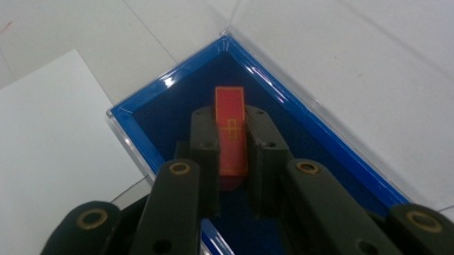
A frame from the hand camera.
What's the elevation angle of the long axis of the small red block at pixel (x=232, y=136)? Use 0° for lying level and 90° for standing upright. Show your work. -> Ends: upper (x=229, y=86); lower (x=234, y=189)
Axis, lower to upper (right, down, forward): [-0.04, -0.93, 0.38]
Up: [0.06, -0.36, -0.93]
Result: 1°
